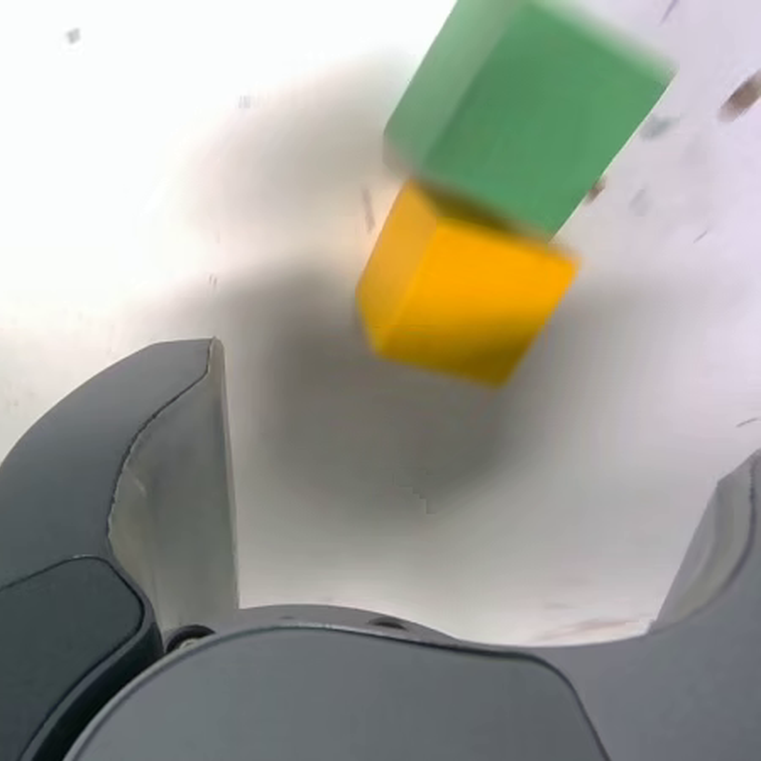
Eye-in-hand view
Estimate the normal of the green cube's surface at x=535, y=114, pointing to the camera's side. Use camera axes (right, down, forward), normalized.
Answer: x=0.20, y=0.53, z=-0.82
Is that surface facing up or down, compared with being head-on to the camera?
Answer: down
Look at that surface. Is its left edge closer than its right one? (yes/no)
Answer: yes
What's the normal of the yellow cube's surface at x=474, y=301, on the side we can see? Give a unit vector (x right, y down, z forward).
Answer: x=0.18, y=0.53, z=-0.83
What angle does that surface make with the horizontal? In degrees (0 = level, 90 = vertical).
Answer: 1 degree
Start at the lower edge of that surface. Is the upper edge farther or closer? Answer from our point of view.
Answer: closer
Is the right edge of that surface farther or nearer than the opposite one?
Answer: farther
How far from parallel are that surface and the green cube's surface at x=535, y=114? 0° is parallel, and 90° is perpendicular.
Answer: 2 degrees
